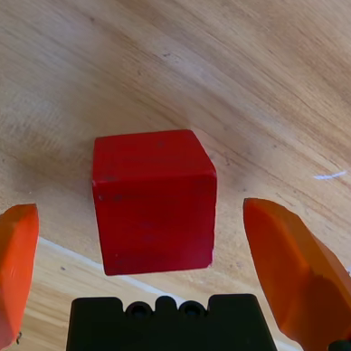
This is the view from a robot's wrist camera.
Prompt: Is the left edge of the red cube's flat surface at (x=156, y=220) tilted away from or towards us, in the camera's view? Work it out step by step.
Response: Normal (right, down, forward): x=0.17, y=0.42, z=-0.89
Result: Towards.

